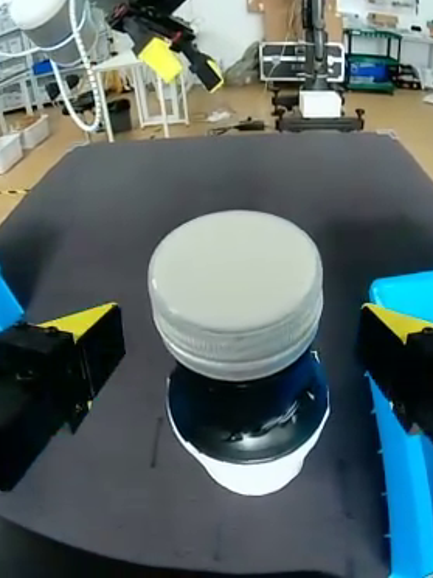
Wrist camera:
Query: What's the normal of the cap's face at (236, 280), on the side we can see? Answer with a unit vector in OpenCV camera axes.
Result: x=-0.09, y=-0.56, z=-0.83
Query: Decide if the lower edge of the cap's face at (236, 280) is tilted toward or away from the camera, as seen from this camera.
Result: toward
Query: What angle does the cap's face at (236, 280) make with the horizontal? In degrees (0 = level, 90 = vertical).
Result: 7°
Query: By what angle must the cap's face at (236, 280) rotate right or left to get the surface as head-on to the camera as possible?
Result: turn it right by 3°
